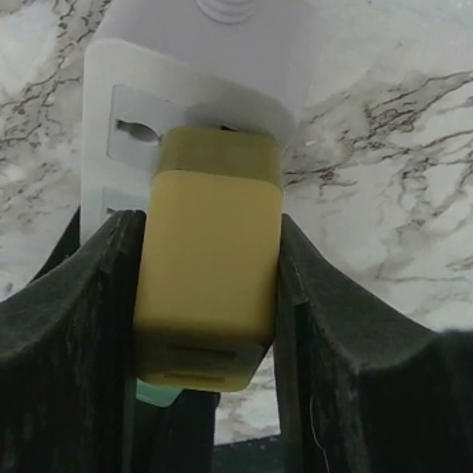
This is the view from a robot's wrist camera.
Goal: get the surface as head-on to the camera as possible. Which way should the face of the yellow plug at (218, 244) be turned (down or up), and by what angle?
turn it 19° down
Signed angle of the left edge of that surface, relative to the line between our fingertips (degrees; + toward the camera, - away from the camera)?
6
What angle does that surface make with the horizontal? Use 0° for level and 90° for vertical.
68°
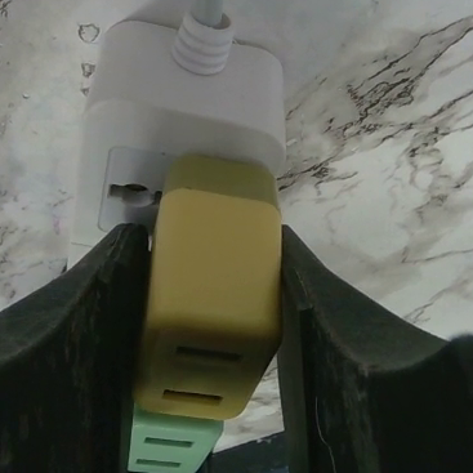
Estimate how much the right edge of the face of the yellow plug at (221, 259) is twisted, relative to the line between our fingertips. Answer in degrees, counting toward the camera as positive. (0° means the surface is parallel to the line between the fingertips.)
-10
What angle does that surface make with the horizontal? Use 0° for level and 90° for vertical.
80°
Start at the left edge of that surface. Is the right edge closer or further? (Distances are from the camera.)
further
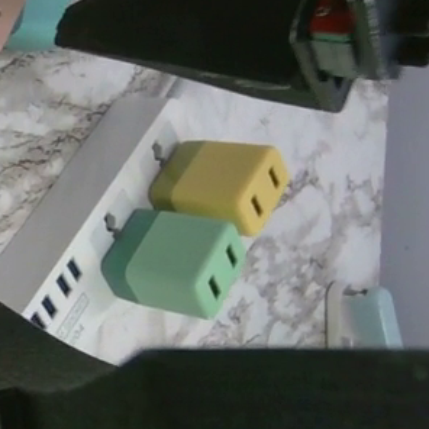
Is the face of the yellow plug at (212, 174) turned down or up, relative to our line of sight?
up
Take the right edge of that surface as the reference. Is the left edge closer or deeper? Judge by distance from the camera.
deeper
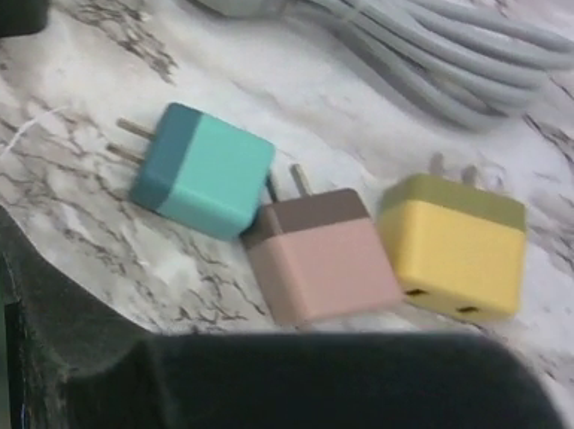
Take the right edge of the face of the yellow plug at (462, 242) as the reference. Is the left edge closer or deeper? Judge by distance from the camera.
closer
